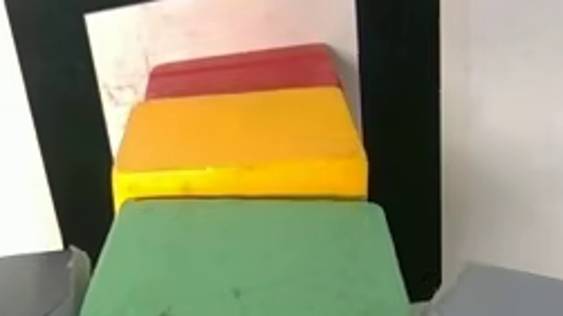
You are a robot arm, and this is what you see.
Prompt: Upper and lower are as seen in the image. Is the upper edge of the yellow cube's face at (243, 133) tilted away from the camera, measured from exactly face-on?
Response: Yes

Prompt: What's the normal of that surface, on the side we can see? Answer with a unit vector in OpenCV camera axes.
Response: (-0.03, -0.93, -0.35)

